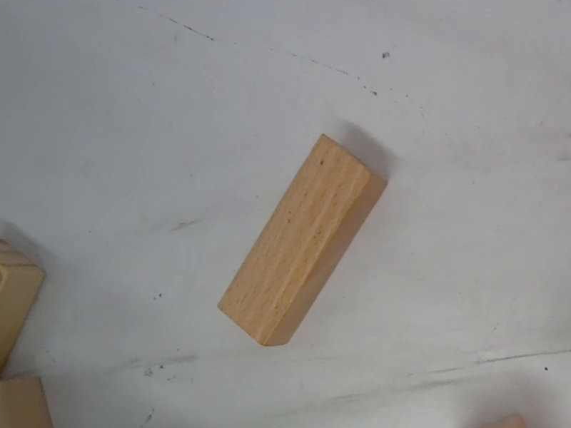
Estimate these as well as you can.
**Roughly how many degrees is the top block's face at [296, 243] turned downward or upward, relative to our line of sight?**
6° upward

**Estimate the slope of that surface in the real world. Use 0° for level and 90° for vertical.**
0°

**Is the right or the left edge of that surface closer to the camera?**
The right edge

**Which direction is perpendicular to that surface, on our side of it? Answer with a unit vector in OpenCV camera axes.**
[-0.56, -0.14, -0.81]

